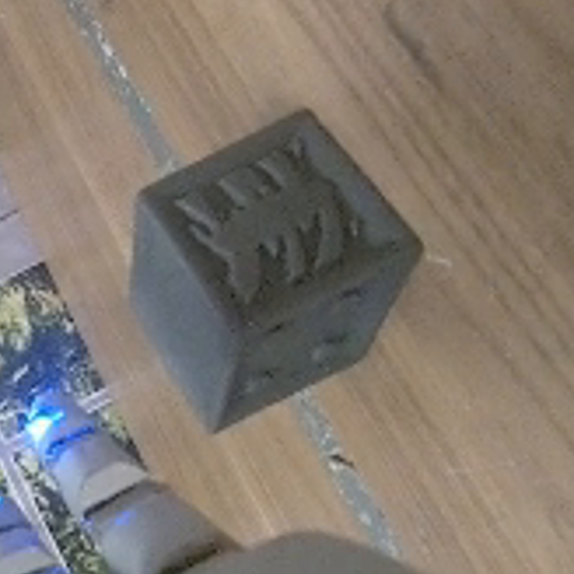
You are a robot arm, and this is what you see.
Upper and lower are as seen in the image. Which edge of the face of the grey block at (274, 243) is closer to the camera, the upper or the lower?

The lower edge

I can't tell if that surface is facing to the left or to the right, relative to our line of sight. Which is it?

To the right

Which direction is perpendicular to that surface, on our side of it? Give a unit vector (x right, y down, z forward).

x=0.18, y=-0.56, z=-0.81

